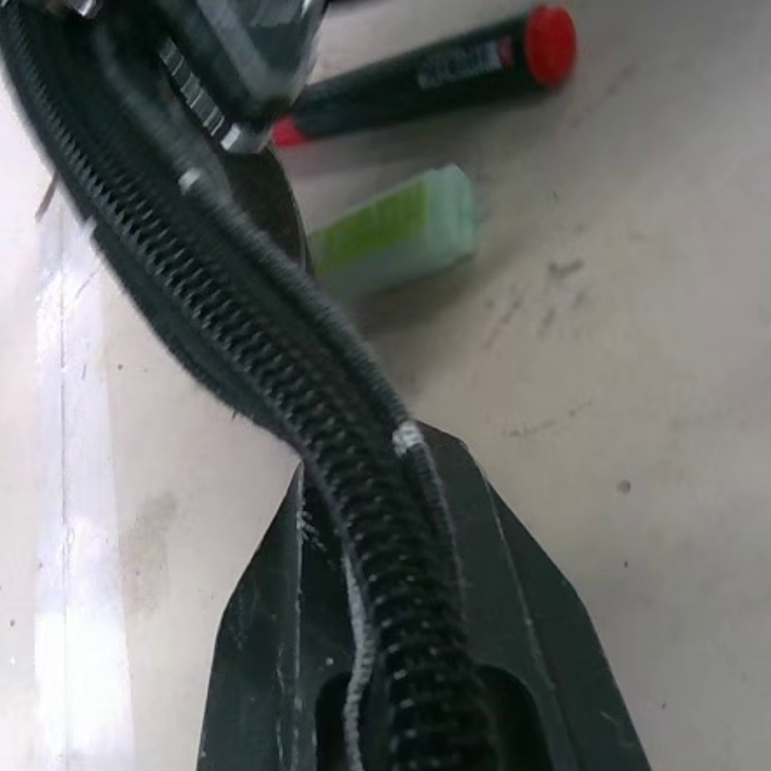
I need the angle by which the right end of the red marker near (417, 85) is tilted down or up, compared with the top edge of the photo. 17° up
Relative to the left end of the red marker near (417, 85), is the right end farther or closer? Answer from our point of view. closer
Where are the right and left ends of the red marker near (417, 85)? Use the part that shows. (576, 37) and (272, 128)
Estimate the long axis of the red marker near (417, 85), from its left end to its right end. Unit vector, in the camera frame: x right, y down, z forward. (0.72, 0.10, -0.69)
